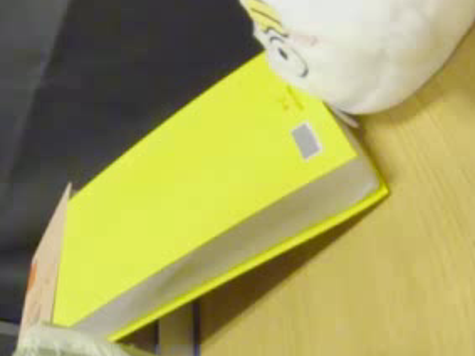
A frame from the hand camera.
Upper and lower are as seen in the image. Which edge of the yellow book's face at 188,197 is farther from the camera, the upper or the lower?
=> Upper
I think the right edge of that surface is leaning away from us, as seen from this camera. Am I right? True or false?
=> False
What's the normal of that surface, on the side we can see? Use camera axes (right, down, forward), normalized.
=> x=-0.66, y=-0.52, z=-0.54
